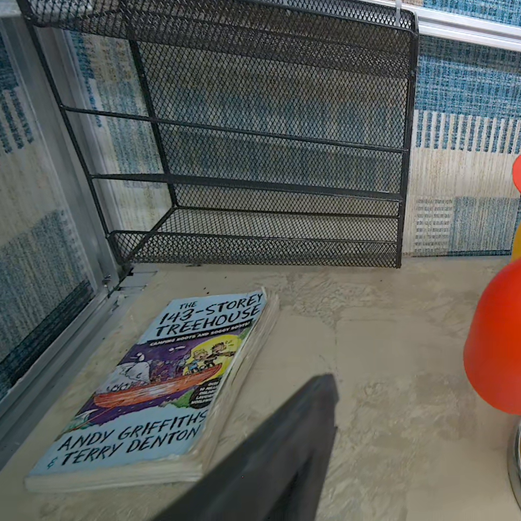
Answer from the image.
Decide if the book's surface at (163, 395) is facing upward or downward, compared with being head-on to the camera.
Up.
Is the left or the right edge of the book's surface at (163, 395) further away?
Left.
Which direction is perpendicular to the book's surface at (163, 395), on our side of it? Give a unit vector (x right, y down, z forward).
[-0.23, -0.82, -0.52]
